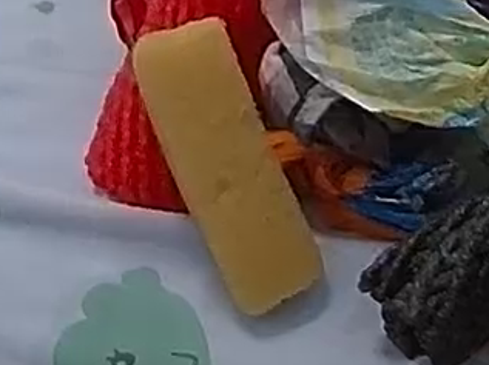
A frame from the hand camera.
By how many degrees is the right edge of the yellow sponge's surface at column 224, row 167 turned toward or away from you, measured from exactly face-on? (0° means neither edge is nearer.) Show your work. Normal (right, down, forward): [0.13, 0.01, -0.99]
Result: away by 6°
